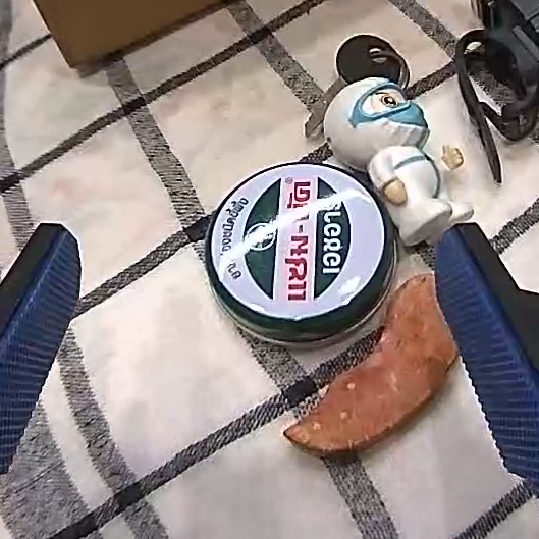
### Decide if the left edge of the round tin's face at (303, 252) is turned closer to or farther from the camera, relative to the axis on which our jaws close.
farther

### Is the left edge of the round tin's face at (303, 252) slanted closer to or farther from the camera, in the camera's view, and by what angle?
7 degrees farther

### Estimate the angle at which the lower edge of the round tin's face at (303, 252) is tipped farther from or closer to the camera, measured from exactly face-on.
25 degrees closer

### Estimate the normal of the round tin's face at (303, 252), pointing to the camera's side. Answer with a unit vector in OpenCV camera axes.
x=-0.15, y=-0.40, z=-0.91

